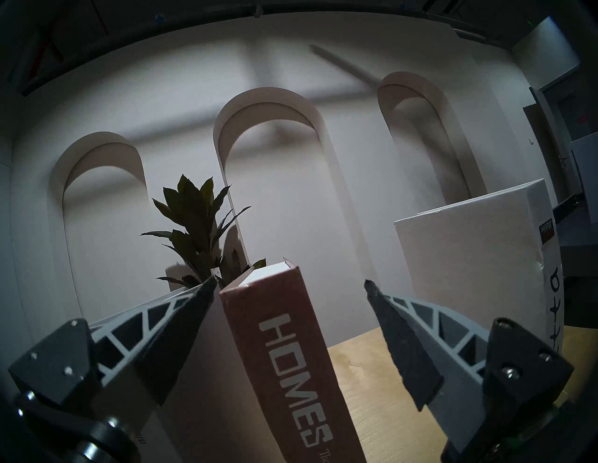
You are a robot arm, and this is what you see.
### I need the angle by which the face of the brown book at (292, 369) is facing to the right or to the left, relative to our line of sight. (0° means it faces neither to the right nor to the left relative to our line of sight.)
4° right

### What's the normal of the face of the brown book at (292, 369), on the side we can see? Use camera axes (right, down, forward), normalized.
(0.09, -0.07, -0.99)

